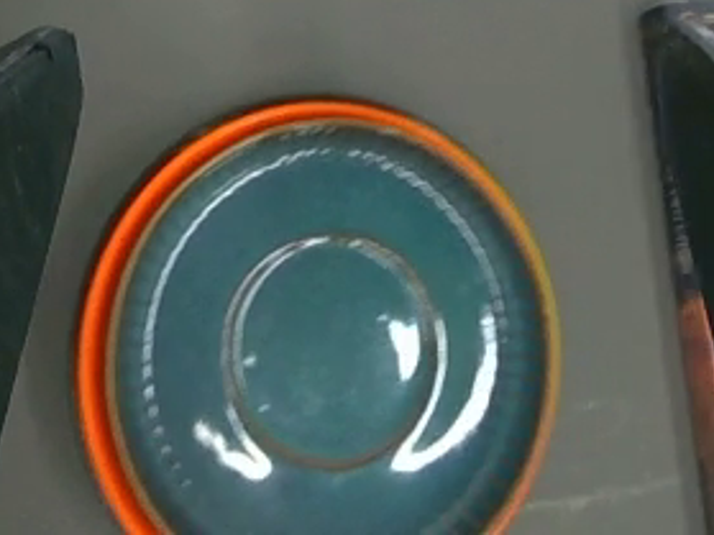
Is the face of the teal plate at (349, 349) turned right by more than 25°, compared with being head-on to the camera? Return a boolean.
False
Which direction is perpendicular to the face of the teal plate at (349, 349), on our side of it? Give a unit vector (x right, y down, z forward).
x=0.26, y=-0.06, z=-0.96
